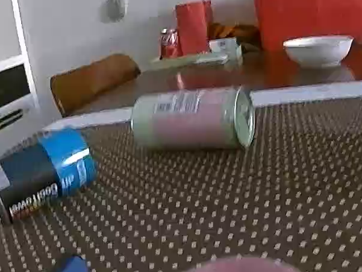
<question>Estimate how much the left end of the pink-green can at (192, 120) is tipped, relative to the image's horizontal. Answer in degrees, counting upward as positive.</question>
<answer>-1</answer>
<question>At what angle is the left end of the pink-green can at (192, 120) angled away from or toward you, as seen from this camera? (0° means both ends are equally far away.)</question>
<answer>Away by 24°.</answer>
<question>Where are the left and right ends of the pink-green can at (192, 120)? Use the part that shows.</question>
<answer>(131, 121) and (254, 119)</answer>
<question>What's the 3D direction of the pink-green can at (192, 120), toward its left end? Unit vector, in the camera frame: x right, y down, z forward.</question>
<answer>x=-0.91, y=0.00, z=0.42</answer>
